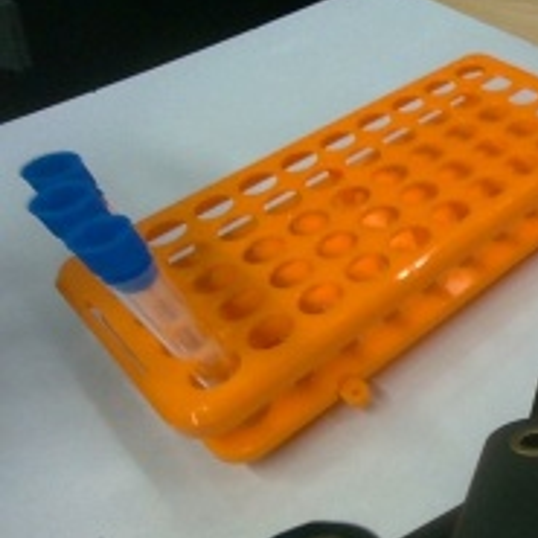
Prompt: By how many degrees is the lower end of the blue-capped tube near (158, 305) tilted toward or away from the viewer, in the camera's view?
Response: 44° away from the viewer

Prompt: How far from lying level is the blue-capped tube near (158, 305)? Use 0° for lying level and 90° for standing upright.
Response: 84°

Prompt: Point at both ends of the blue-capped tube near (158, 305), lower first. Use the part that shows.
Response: (223, 380) and (85, 222)

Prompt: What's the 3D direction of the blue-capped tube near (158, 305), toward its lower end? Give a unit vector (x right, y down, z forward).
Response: [0.32, 0.64, 0.70]

